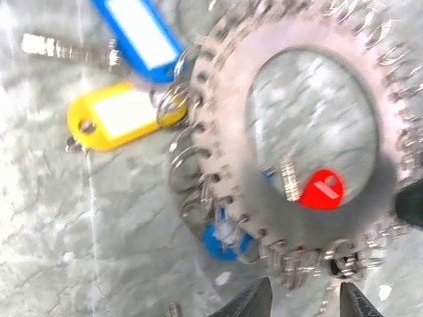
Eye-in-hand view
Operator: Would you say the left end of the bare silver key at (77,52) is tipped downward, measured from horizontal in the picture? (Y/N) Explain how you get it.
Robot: Ends: left (20,41); right (125,61)
Result: N
